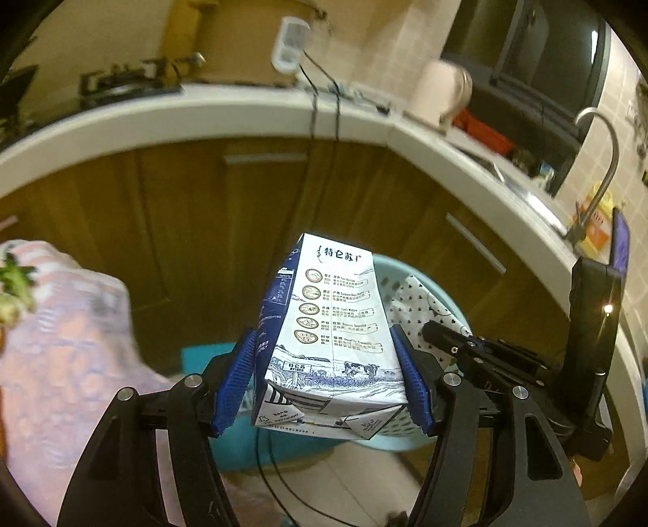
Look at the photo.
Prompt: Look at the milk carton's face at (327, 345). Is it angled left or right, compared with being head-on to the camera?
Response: Right.

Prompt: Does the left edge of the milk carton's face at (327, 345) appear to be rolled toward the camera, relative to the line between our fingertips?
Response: Yes.

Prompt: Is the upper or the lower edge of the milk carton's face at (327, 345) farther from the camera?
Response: Upper.

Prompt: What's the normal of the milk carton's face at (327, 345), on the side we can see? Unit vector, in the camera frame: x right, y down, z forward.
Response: [0.18, -0.86, -0.49]

